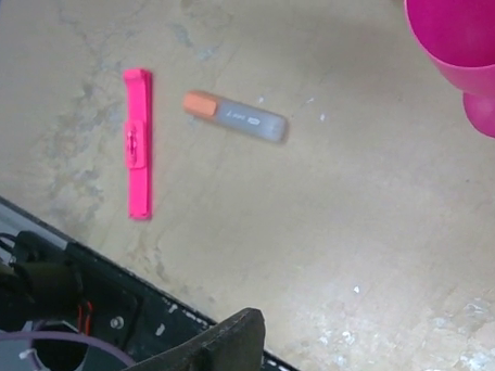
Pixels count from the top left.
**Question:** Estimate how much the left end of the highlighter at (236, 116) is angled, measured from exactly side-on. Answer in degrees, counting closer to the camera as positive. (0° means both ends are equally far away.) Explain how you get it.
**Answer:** Ends: left (183, 99); right (286, 132)
Axis, right to left (right, down, forward): x=-0.79, y=-0.28, z=0.55
Result: -37

